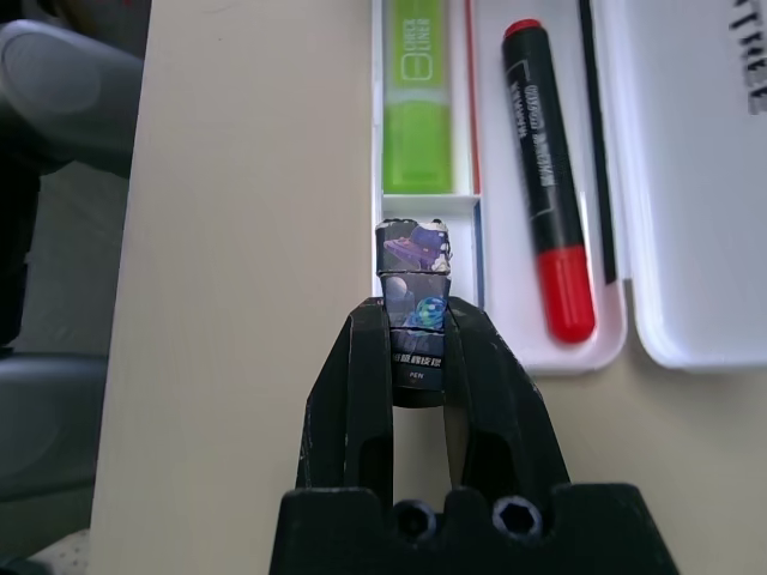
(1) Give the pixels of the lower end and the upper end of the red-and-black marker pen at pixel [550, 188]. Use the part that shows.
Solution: [574, 343] and [522, 20]
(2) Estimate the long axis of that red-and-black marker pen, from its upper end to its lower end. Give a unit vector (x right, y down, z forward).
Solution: x=0.09, y=0.98, z=-0.16
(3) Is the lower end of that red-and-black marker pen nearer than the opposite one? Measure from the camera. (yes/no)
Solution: Yes
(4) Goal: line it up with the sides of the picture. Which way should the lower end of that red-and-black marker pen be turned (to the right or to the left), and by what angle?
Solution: Turn it 9° left
